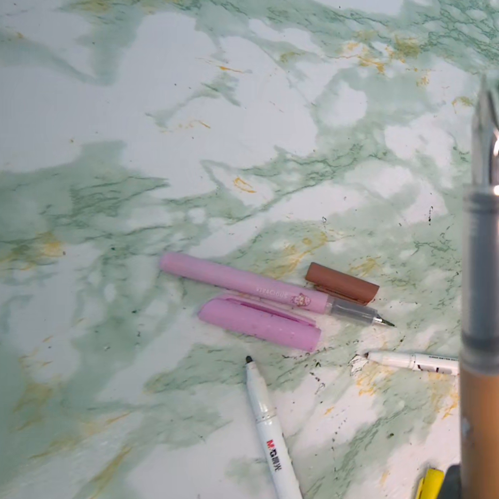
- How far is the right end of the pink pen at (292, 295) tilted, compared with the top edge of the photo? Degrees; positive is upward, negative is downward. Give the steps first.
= Ends: right (394, 323); left (160, 259)
Result: -15
